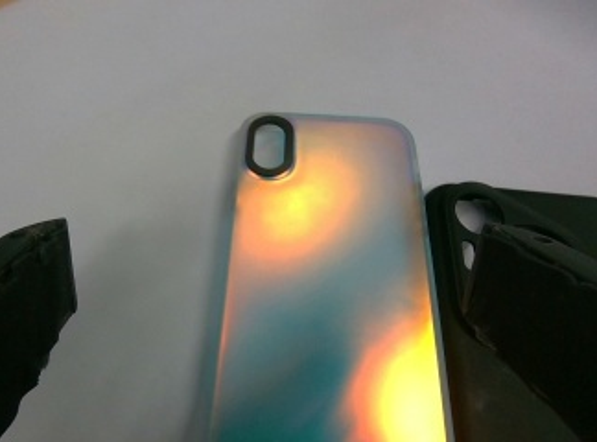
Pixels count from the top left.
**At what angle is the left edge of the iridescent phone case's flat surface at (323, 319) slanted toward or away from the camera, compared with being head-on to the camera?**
Toward by 8°.

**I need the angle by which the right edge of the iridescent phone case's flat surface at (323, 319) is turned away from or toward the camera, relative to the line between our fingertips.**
Toward by 3°.

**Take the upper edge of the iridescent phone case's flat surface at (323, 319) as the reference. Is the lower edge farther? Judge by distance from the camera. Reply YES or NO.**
NO

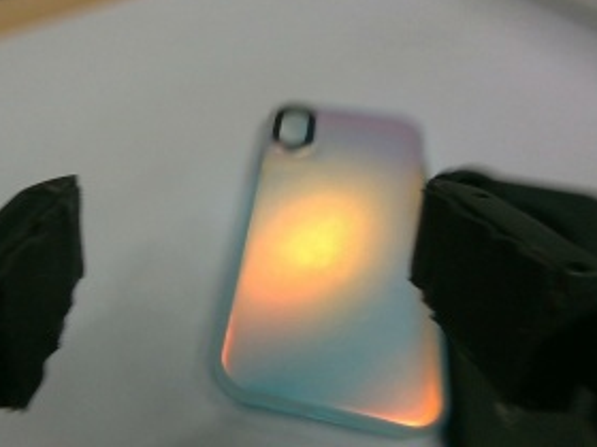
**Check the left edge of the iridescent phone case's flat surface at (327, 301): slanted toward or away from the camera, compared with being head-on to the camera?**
Toward.

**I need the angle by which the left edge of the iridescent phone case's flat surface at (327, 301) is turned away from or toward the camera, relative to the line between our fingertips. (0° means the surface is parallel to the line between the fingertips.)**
Away by 2°.

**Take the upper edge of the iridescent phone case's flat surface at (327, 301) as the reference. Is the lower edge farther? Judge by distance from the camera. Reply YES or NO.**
NO

